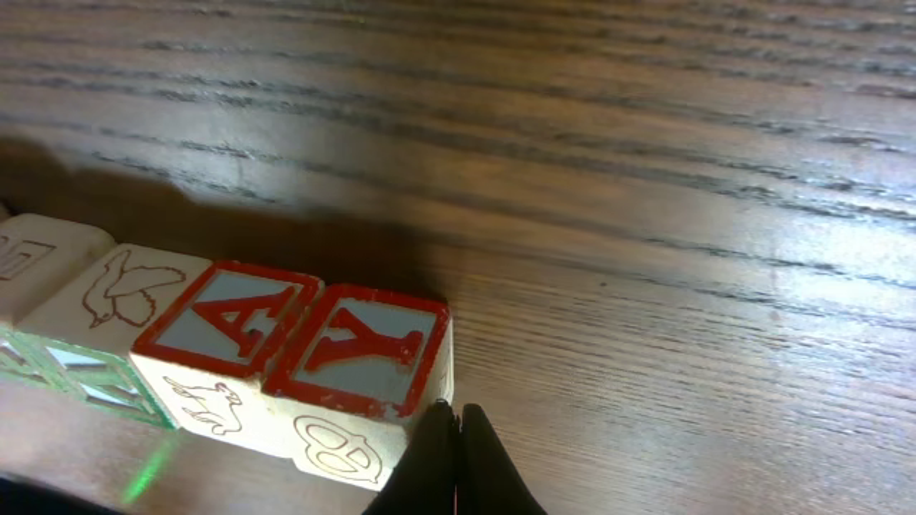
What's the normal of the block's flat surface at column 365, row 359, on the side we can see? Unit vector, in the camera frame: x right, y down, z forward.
x=0.00, y=-0.68, z=-0.73
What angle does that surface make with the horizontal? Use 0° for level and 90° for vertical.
83 deg.
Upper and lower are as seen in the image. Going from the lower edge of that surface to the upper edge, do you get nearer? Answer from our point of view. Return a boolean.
False
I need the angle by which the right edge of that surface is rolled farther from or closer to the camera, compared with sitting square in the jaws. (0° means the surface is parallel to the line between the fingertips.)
0 deg.
